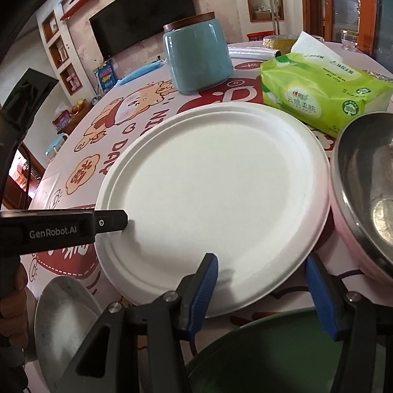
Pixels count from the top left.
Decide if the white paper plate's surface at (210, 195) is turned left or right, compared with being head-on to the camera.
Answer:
left
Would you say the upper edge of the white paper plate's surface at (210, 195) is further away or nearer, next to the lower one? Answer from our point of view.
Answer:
further away
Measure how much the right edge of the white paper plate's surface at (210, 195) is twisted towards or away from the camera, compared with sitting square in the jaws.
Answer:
6° towards the camera
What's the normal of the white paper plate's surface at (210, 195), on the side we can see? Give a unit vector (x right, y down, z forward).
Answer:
(-0.37, -0.53, -0.76)
